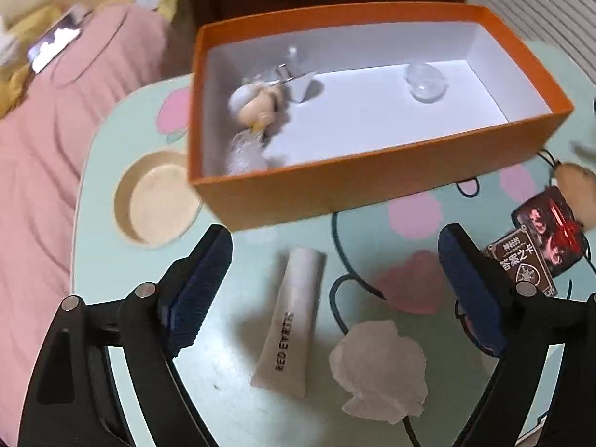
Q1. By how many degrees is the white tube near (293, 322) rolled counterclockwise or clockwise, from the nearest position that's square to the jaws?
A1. 17 degrees clockwise

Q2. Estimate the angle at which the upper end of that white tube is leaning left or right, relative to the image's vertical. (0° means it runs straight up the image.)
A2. 14 degrees right

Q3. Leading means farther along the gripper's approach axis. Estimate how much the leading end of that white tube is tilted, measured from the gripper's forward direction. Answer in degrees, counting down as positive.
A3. -50

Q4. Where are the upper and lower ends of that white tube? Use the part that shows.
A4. (312, 248) and (275, 393)

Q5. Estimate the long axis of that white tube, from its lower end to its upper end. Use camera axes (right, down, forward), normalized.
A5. (0.26, -0.96, 0.14)

